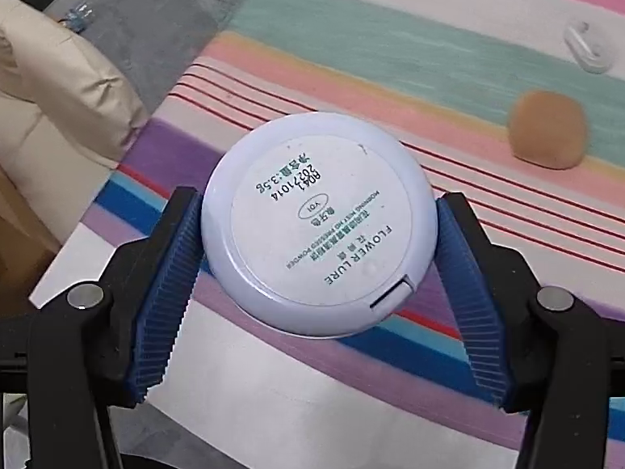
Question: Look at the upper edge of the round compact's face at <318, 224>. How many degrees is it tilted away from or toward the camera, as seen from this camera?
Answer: 14 deg away from the camera

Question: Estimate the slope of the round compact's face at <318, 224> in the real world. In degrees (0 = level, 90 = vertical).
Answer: 11 deg

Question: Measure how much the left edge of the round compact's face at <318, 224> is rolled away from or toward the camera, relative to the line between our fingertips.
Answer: 0 deg

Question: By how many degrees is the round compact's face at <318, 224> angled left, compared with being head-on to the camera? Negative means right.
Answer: -1

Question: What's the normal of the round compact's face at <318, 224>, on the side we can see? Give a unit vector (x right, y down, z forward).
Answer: x=0.00, y=-0.23, z=-0.97

